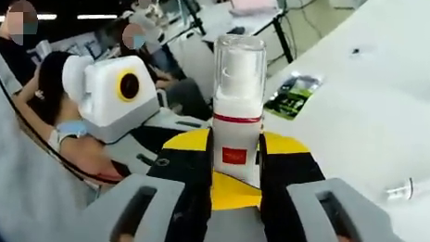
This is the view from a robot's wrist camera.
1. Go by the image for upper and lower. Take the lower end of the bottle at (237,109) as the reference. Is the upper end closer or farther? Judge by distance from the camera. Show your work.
Ends: upper (241,35); lower (233,182)
Axis, lower to upper (right, down, forward): [0.02, -0.90, -0.42]
Result: closer
